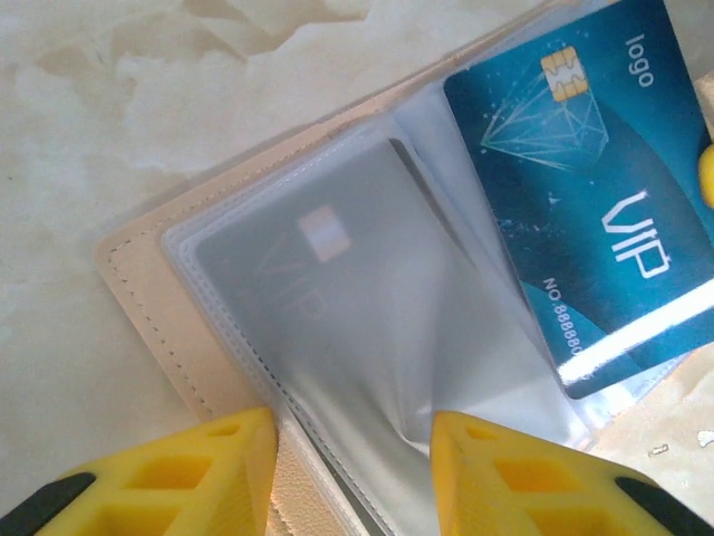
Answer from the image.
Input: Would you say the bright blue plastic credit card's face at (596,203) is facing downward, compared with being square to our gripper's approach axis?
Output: no
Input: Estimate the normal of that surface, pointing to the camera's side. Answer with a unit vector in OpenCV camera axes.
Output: [-0.03, 0.07, -1.00]
